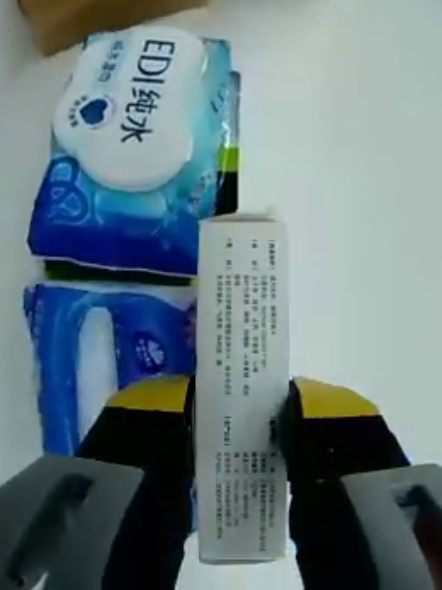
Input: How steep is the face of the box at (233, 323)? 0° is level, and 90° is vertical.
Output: 5°
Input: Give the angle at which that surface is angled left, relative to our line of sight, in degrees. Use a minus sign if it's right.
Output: -2
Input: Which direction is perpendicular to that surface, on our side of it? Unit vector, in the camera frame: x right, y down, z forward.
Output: [-0.01, -0.13, -0.99]
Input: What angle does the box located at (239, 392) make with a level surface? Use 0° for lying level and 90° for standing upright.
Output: 1°
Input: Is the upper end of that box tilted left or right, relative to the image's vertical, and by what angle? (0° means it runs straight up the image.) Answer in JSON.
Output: {"direction": "none", "degrees": 0}
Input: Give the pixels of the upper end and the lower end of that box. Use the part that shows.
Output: (240, 215) and (239, 563)
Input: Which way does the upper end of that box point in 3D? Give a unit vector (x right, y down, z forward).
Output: [0.02, -1.00, 0.10]
